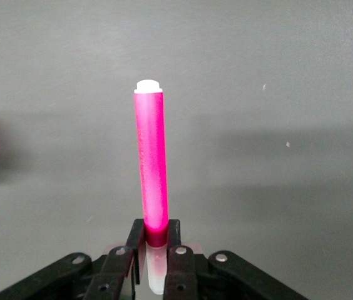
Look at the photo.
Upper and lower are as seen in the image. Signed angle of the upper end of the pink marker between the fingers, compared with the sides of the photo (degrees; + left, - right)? 3
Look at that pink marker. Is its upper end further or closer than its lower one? Closer
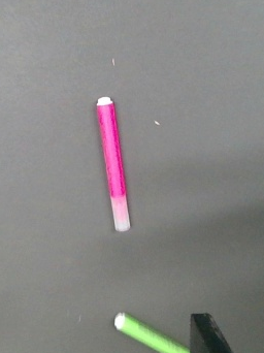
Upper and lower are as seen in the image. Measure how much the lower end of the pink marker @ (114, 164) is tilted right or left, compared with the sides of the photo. Right by 8 degrees
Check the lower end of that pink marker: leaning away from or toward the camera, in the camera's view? Away
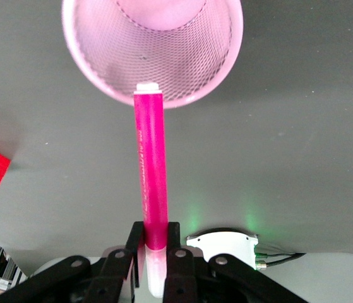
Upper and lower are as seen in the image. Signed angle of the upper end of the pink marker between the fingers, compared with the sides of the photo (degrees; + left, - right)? 3
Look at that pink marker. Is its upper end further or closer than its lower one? Closer
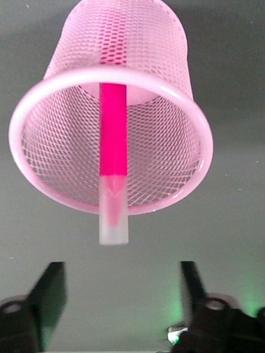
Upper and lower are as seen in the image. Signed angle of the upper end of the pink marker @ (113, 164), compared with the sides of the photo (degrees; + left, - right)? 0
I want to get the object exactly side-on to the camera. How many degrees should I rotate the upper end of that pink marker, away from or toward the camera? Turn it away from the camera by 3 degrees
